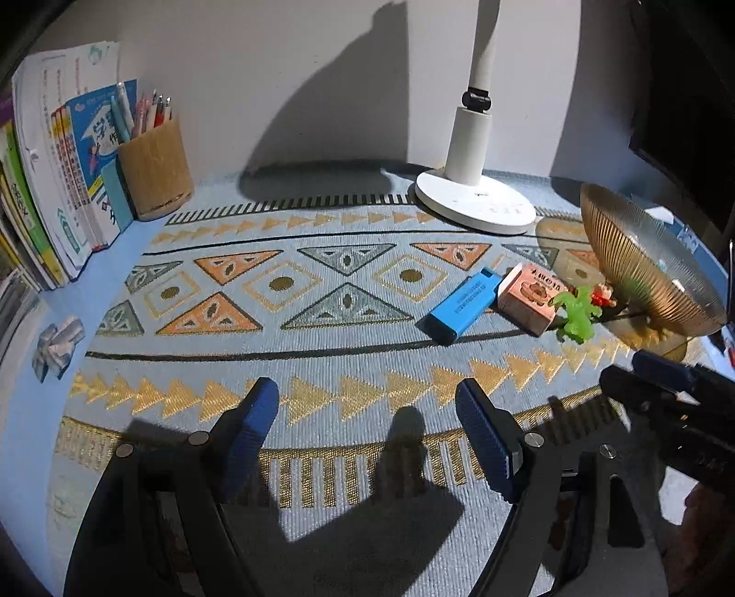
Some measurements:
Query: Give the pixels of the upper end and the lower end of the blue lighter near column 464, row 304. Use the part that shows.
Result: column 495, row 270 and column 432, row 338
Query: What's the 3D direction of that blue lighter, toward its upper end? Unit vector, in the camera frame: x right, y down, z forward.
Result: [0.69, -0.50, 0.52]
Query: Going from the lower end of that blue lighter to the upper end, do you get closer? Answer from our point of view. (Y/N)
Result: N
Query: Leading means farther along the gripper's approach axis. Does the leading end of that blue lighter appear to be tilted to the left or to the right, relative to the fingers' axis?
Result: to the right
